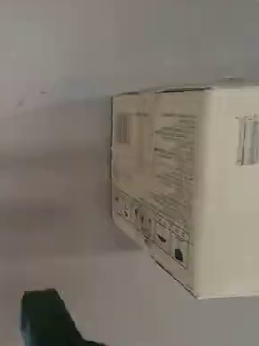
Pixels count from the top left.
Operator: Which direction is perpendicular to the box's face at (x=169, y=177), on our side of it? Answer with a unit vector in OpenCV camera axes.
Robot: (-0.92, 0.07, -0.39)
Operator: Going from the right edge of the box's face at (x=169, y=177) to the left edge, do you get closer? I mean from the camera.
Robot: No.
